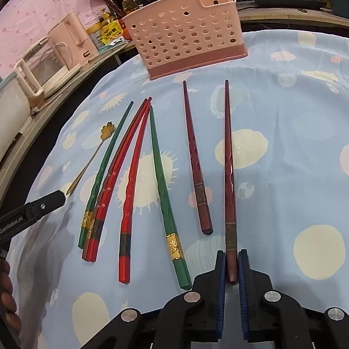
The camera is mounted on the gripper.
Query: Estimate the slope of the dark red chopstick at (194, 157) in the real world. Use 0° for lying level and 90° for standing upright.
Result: 0°
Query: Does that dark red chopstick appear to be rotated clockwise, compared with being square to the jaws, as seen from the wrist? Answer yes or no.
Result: No
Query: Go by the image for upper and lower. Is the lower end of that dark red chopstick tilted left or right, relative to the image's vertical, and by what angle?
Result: 9° right
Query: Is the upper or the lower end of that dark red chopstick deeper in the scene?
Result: The upper end
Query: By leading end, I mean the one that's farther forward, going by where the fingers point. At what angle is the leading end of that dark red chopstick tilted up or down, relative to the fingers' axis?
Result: 45° up
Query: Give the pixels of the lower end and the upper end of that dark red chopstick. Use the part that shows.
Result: (208, 235) and (184, 80)
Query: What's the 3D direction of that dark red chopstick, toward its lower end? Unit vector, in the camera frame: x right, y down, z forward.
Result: [0.06, 0.75, -0.66]
